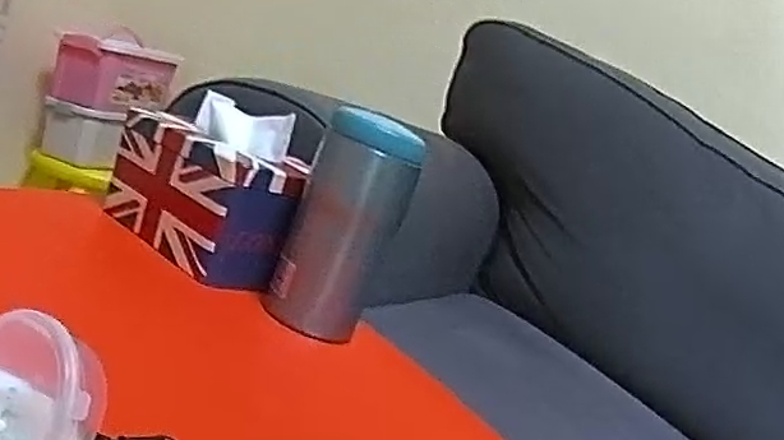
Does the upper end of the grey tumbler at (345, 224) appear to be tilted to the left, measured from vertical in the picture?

No.

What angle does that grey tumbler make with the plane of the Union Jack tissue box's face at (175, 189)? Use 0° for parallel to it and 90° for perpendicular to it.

1°.

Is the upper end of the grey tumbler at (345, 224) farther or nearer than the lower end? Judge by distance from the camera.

Nearer.

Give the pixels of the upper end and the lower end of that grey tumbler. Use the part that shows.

(388, 117) and (300, 332)

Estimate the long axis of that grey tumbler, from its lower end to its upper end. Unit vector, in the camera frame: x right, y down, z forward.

(0.40, -0.90, -0.14)

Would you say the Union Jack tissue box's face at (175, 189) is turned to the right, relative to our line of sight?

No.

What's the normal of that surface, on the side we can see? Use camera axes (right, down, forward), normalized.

(-0.64, -0.14, -0.75)

